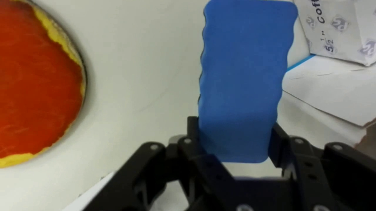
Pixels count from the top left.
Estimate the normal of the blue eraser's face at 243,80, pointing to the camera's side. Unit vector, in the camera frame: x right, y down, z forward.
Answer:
[-0.03, 0.33, -0.94]
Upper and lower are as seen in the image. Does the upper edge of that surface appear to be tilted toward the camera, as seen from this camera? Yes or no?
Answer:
Yes
